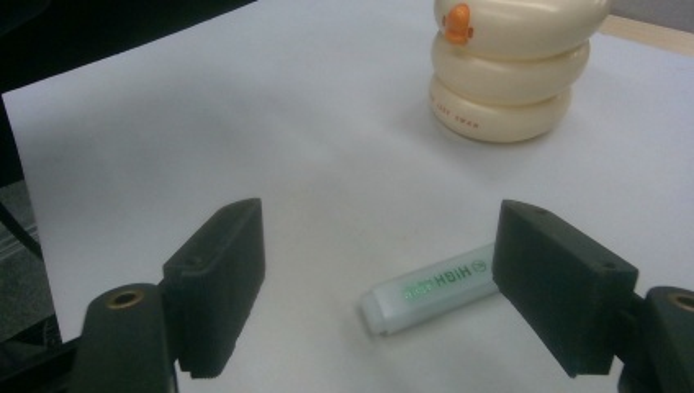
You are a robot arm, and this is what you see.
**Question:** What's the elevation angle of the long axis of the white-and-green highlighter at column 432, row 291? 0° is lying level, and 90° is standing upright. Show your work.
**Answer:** Ends: right column 503, row 262; left column 363, row 319
Axis, left to right (right, down, forward): (0.93, -0.32, 0.15)
Up: (-0.10, -0.65, -0.75)
Result: 0 degrees

